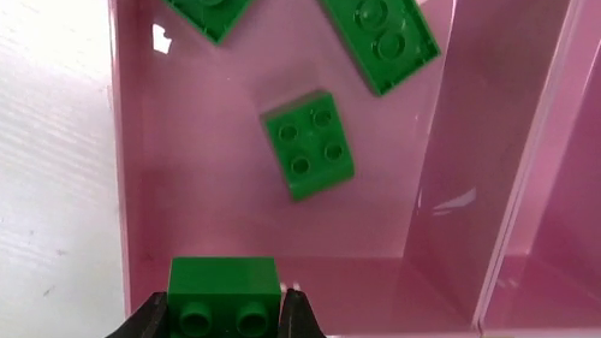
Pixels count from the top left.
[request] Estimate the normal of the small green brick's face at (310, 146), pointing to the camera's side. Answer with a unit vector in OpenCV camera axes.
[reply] (0.23, 0.18, -0.96)
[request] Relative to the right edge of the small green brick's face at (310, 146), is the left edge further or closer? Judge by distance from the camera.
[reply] Closer
